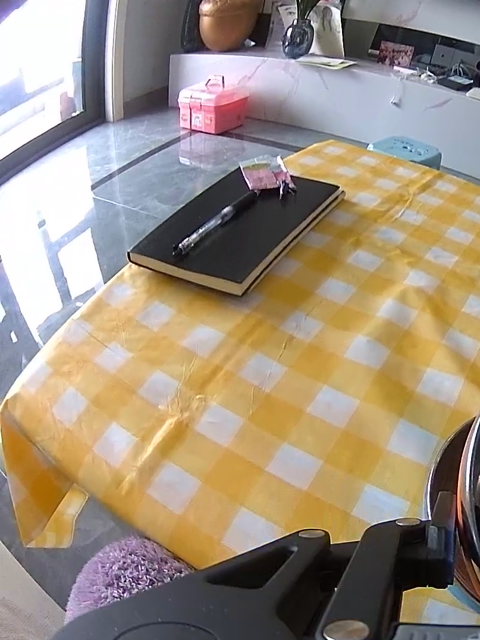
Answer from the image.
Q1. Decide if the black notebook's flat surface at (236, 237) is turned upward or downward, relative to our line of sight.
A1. upward

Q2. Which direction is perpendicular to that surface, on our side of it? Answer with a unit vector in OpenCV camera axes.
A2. x=-0.08, y=-0.72, z=-0.69

